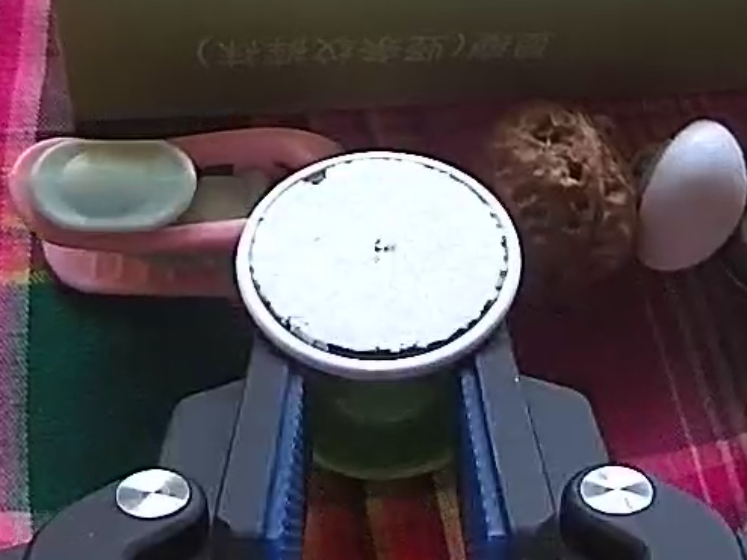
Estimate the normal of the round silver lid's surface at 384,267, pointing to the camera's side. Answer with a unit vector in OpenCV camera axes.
[0.01, -0.54, -0.84]
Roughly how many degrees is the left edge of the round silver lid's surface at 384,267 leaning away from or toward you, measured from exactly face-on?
1° toward me
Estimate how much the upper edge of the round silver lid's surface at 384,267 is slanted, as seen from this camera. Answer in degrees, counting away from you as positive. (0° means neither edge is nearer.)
34
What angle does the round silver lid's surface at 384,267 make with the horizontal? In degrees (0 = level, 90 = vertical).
10°
